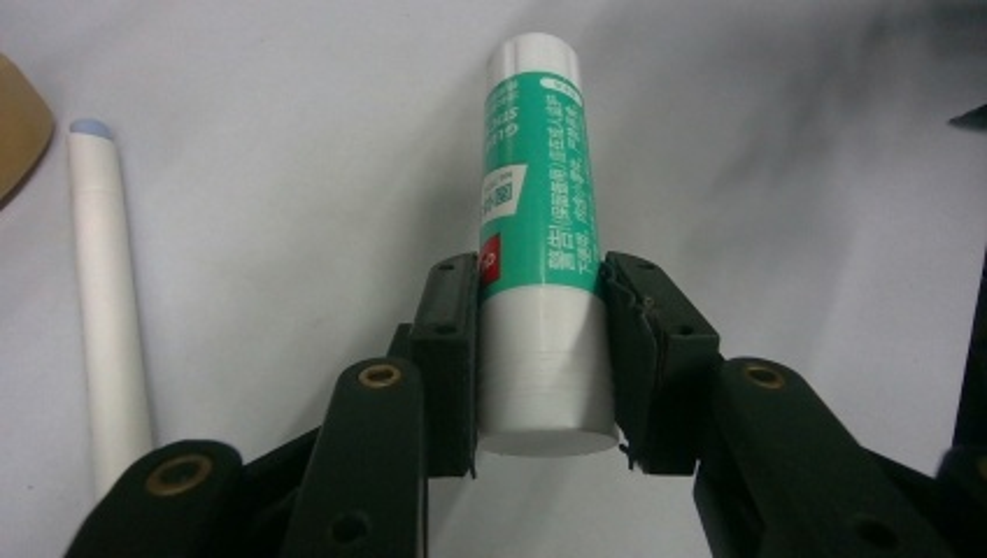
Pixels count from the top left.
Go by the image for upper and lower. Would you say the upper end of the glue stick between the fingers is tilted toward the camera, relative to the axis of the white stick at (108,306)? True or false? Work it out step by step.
Ends: upper (536,33); lower (542,454)
Axis, lower to upper (right, down, forward): (0.03, -0.90, 0.43)
Other ends: upper (89,120); lower (126,489)
Other axis, lower to upper: (-0.33, -0.89, 0.31)
Result: False

